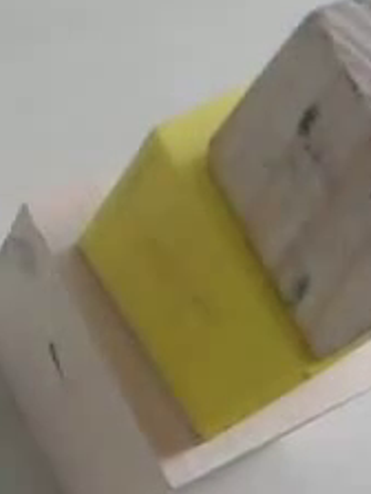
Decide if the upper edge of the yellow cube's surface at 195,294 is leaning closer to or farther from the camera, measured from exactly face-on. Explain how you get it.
Normal (right, down, forward): (-0.77, 0.38, -0.50)
Result: closer
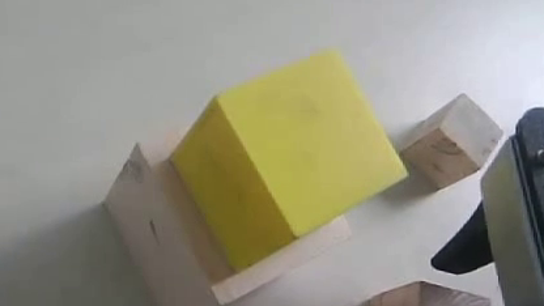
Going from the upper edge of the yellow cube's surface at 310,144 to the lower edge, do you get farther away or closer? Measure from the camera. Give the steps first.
Normal (right, down, forward): (0.41, -0.39, -0.82)
Result: closer
